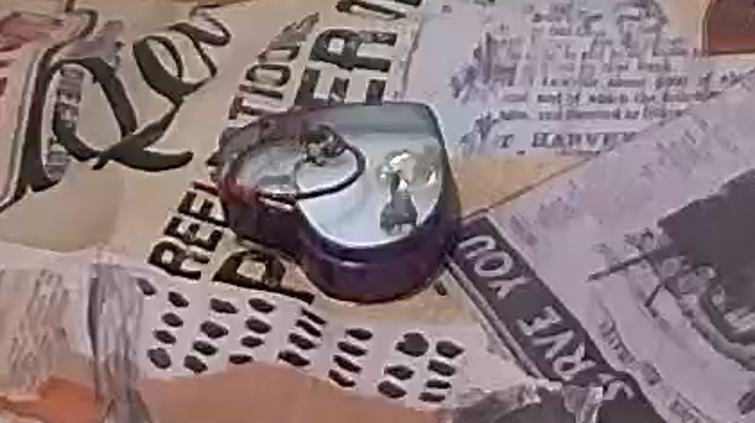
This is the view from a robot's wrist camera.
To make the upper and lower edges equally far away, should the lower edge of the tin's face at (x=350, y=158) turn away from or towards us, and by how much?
Turn it 49 degrees away from us.
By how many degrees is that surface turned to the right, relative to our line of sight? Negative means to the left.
-2
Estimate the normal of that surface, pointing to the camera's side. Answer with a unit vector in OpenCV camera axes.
(-0.01, -0.72, -0.70)
